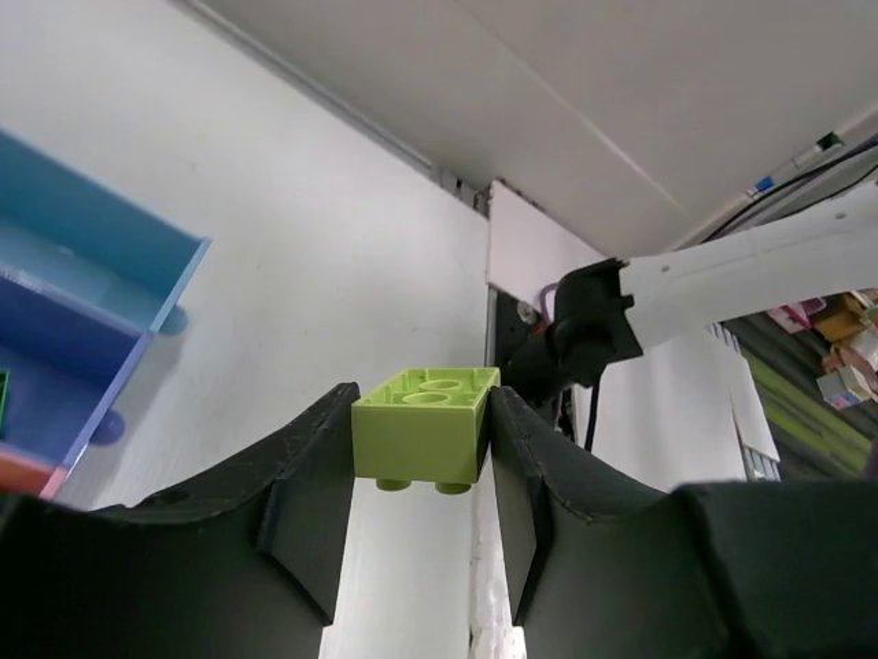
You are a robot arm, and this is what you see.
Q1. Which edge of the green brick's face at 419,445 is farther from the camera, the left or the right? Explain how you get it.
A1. Normal (right, down, forward): (-0.27, 0.13, -0.95)
Result: Left.

